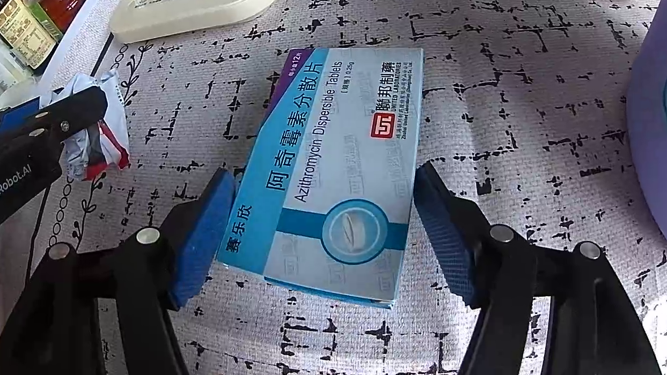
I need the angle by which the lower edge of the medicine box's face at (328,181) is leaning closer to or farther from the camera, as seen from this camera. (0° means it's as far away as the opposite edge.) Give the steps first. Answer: Normal (right, down, forward): (-0.20, -0.35, -0.92)
Result: Closer by 22°
